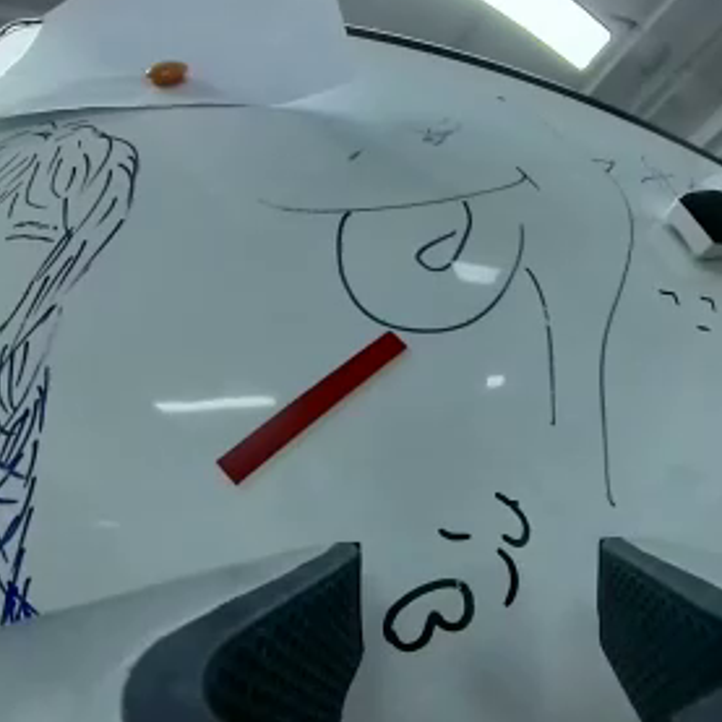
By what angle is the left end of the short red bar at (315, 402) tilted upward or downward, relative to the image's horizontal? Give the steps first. Ends: left (226, 473); right (400, 337)
Result: down by 38 deg
